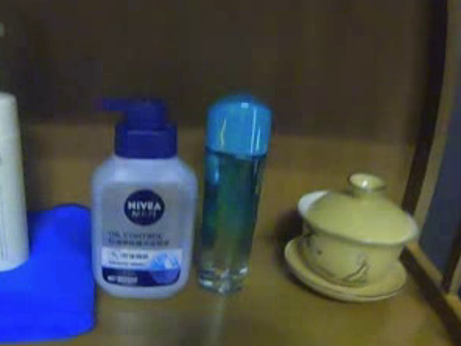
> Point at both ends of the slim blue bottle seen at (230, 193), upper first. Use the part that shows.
(240, 95) and (216, 292)
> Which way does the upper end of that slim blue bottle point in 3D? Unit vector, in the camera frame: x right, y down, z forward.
(0.10, -0.93, -0.36)
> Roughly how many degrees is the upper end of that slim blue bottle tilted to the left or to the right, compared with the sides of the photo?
to the right by 7°
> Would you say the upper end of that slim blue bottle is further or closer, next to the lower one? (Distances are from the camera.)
closer
